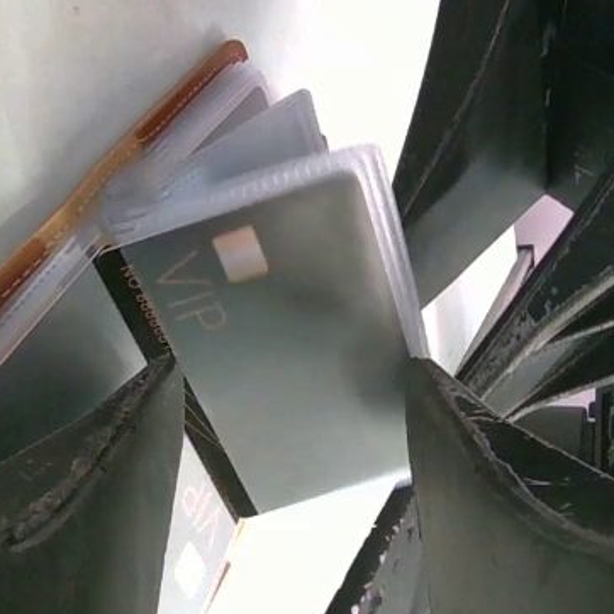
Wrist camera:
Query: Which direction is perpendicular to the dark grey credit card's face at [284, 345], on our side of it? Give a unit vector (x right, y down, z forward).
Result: (0.08, 0.52, -0.85)
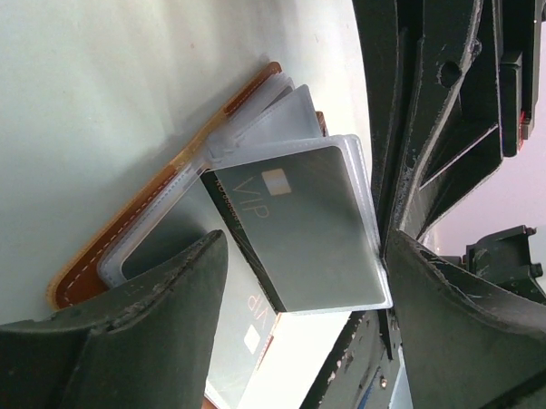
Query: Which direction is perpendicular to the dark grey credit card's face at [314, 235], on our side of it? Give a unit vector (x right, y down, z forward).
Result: (-0.20, 0.60, -0.78)
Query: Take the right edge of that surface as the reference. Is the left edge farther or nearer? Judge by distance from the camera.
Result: farther
